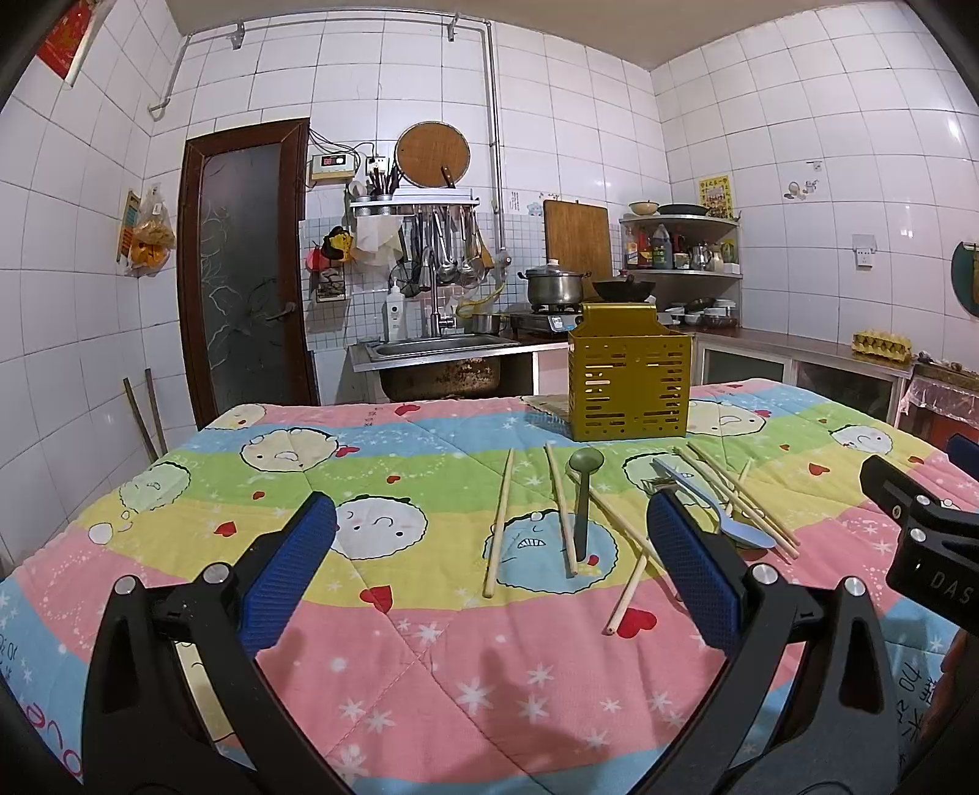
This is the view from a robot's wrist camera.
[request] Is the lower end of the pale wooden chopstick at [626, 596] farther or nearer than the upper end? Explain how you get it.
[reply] Ends: lower [607, 635]; upper [644, 555]
Axis, upper to lower (right, down, forward): [-0.55, 0.23, -0.80]
Result: Nearer
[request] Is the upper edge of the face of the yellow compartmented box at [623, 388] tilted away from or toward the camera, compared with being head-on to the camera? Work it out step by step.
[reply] Normal (right, down, forward): [-0.11, 0.27, -0.96]
Result: Toward the camera
